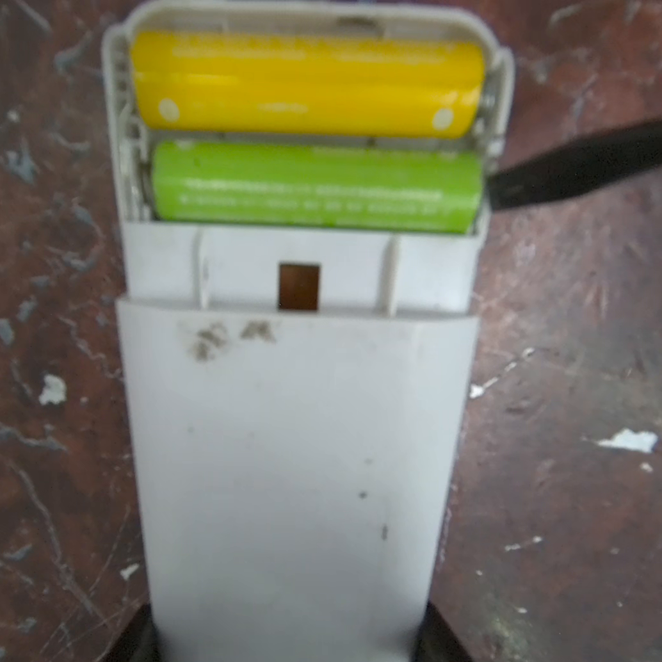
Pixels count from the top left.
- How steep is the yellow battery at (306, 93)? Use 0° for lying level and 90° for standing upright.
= 1 degree
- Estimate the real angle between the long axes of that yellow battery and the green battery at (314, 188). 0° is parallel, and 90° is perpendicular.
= 3 degrees
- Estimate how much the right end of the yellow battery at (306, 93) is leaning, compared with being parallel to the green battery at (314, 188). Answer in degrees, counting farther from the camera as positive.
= 0
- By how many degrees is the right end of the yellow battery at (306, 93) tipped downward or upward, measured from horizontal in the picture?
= down by 5 degrees
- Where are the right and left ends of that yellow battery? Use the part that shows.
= (477, 108) and (133, 77)
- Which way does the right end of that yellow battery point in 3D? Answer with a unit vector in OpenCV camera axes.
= (0.99, 0.07, 0.11)
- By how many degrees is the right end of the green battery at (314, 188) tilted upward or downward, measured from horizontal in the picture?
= down by 2 degrees
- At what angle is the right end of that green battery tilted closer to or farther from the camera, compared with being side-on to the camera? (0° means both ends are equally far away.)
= farther by 2 degrees
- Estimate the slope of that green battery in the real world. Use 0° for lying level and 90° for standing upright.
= 0 degrees
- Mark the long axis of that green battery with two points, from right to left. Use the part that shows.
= (481, 193) and (151, 183)
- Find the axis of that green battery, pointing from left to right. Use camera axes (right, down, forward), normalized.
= (1.00, 0.03, 0.09)
